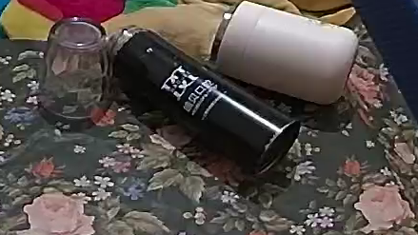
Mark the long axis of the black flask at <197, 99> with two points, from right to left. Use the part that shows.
<286, 155> and <111, 39>
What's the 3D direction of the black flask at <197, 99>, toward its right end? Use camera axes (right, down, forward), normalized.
[0.74, 0.54, -0.40]
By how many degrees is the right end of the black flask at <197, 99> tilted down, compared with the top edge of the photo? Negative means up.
33
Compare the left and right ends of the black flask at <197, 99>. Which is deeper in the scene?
left
